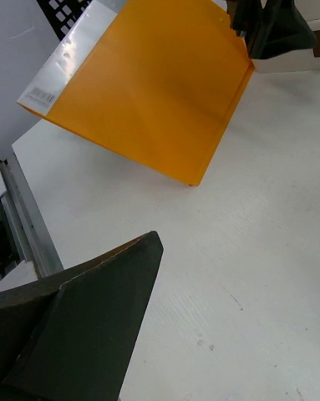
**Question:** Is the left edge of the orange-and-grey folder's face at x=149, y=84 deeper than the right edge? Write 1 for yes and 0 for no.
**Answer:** 0

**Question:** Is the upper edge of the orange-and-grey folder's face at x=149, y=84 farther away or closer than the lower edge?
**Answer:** farther away

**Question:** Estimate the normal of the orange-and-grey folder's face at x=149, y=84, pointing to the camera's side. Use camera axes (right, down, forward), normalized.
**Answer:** [0.13, -0.23, -0.96]

